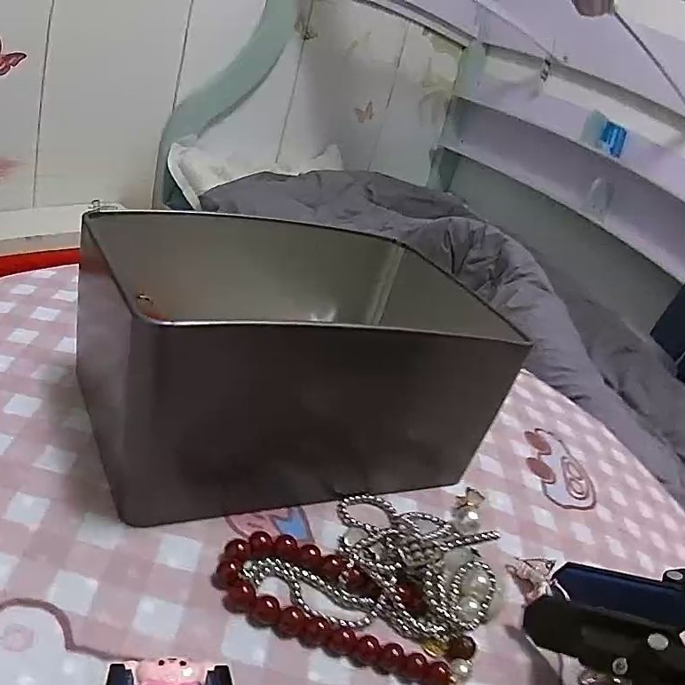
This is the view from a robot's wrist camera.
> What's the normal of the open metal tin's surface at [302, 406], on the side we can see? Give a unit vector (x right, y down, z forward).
x=0.49, y=0.51, z=-0.71
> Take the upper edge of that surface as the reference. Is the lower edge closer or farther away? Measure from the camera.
Farther away.
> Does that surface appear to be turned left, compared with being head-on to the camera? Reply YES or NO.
NO
